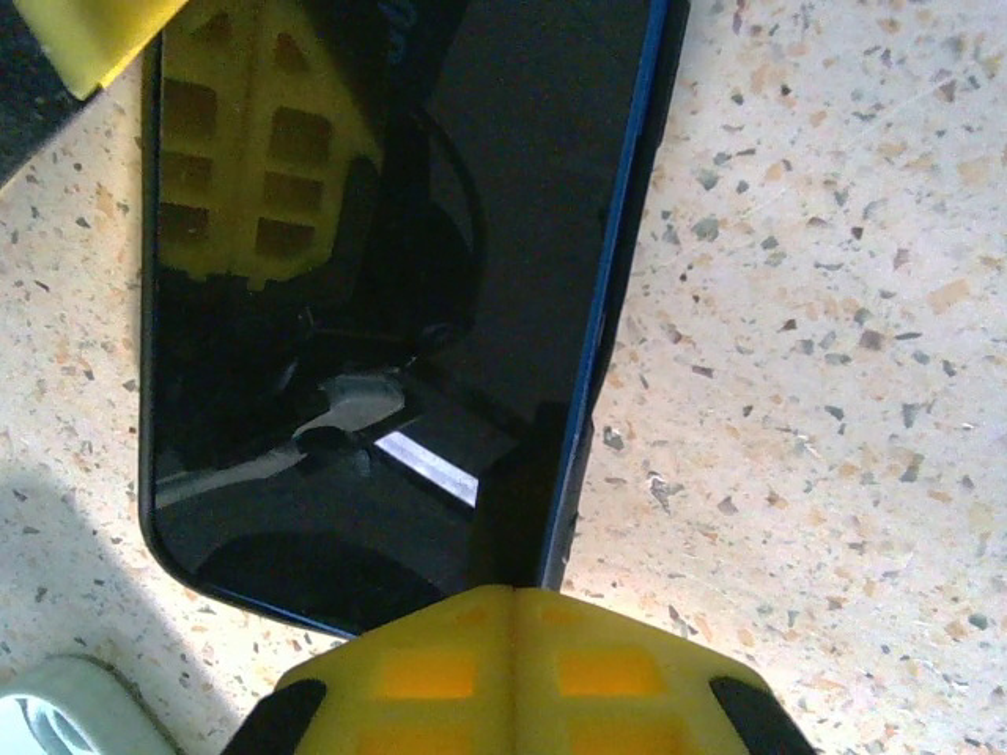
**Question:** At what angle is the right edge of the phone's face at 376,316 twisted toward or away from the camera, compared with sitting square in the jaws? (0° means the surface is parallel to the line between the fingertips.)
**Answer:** toward by 11 deg

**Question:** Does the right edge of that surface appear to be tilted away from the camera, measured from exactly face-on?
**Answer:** no

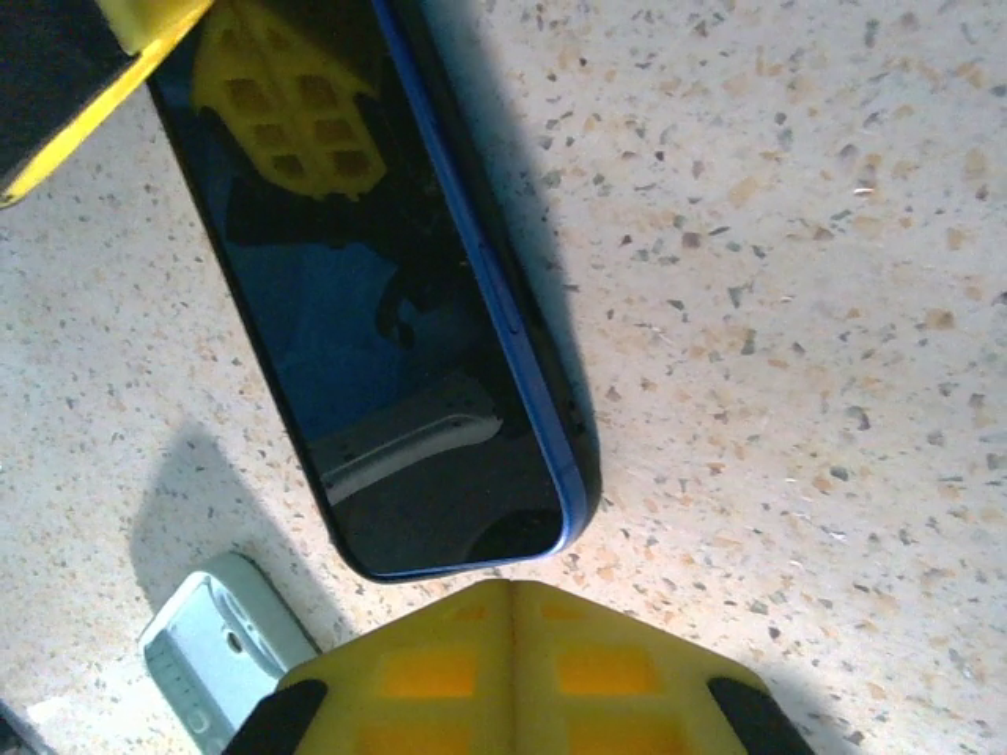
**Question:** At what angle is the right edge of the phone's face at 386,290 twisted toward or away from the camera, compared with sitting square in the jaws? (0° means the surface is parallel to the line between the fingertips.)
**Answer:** toward by 27 deg

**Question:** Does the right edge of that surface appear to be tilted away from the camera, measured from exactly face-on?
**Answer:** no

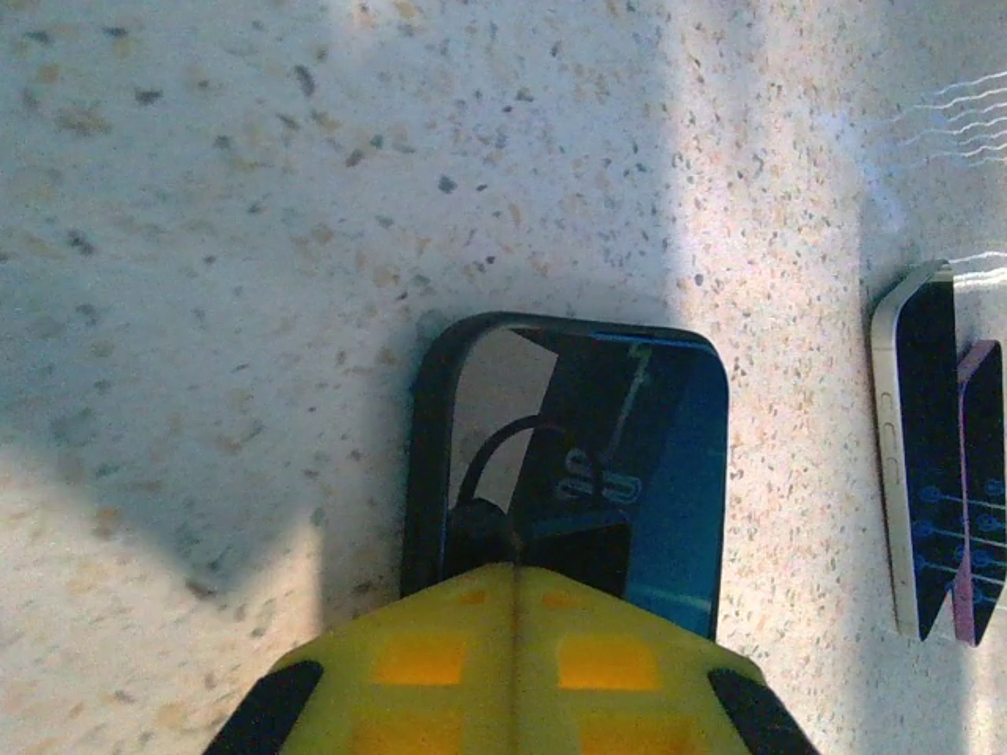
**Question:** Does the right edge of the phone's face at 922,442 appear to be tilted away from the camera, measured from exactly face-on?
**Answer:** yes

